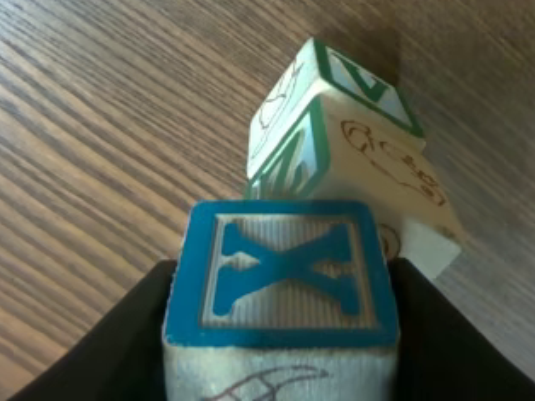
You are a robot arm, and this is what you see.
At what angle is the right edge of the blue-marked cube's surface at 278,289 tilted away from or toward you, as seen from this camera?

away by 1 degree

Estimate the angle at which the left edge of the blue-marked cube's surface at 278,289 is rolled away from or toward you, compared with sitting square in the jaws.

toward by 1 degree

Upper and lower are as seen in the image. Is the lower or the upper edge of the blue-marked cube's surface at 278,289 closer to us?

lower

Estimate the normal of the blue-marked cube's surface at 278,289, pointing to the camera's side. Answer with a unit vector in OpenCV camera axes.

x=0.00, y=-0.72, z=-0.70

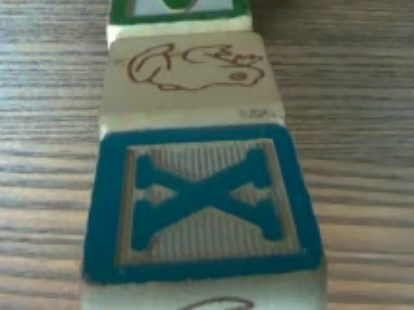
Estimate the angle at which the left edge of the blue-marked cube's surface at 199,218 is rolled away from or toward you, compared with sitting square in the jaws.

away by 1 degree

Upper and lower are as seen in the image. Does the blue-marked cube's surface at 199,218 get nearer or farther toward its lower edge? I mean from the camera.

nearer

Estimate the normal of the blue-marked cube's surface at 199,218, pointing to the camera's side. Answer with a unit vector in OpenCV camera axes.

x=-0.02, y=-0.76, z=-0.64

